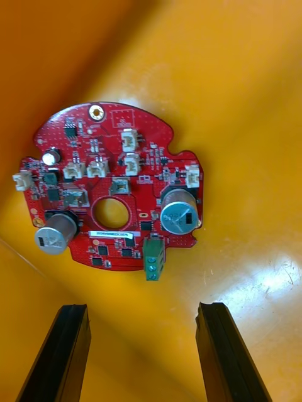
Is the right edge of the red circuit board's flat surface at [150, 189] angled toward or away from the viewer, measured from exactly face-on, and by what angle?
6° toward the viewer.
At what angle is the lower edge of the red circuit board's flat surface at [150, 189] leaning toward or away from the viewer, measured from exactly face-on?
23° away from the viewer.
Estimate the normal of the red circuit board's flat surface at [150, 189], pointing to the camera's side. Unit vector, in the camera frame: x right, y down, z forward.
(-0.10, 0.43, -0.90)
